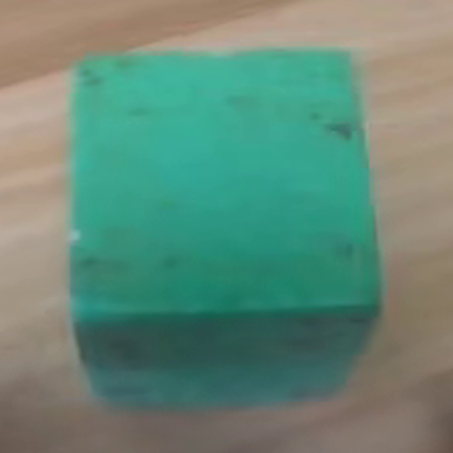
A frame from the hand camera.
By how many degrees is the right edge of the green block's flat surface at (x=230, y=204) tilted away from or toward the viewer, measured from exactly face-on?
0 degrees
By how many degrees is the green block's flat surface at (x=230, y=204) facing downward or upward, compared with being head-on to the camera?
28 degrees upward
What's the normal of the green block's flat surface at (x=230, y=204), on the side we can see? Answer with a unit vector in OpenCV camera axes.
x=0.00, y=-0.45, z=-0.89
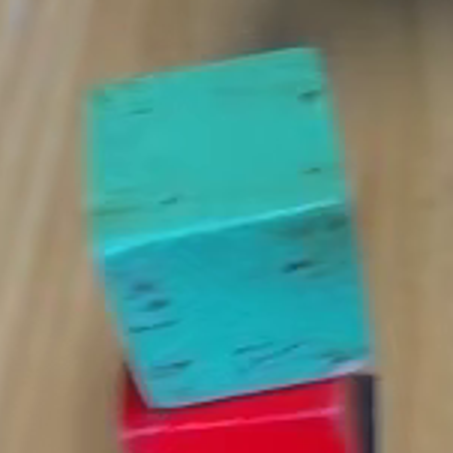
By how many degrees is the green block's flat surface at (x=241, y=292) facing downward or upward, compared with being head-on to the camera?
45 degrees downward
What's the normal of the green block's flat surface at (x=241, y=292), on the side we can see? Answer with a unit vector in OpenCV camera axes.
x=0.06, y=0.66, z=-0.75
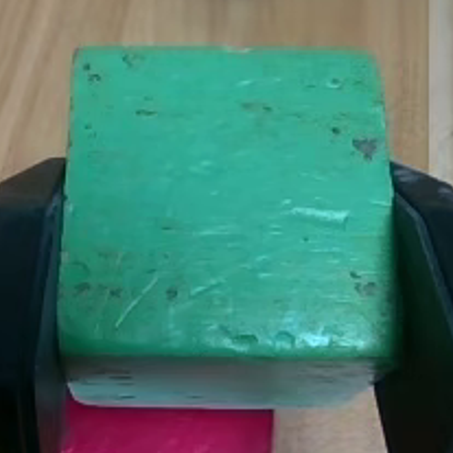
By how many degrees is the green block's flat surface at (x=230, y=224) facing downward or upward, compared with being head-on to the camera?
23 degrees upward
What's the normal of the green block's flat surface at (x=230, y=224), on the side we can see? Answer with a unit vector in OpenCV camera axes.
x=0.09, y=-0.39, z=-0.91
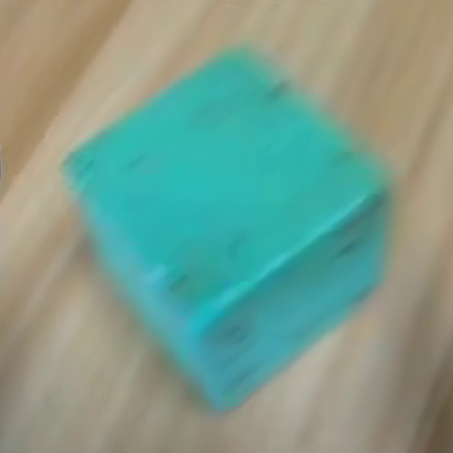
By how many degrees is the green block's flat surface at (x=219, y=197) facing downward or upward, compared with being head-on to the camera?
32 degrees upward
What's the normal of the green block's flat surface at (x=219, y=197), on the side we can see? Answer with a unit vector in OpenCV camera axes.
x=-0.14, y=-0.50, z=-0.85
